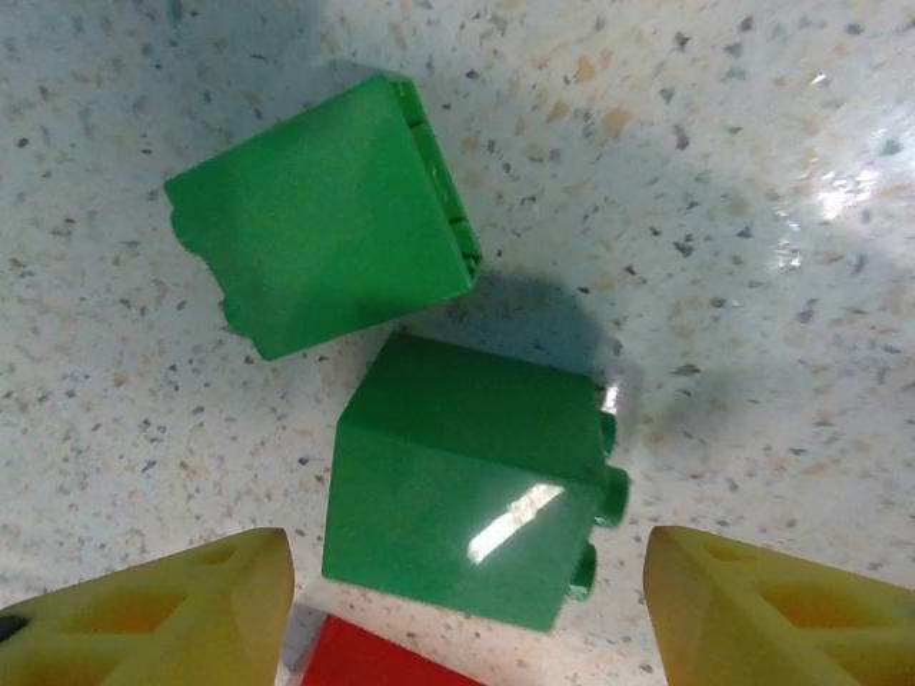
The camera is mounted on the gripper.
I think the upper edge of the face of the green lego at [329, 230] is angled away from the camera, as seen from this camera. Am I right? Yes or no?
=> no
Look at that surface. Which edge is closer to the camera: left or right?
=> right
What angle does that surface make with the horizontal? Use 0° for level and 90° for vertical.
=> 1 deg
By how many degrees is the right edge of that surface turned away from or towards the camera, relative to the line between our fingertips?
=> 8 deg towards
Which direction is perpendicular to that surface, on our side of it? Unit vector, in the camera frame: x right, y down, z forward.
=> (-0.15, 0.42, -0.90)
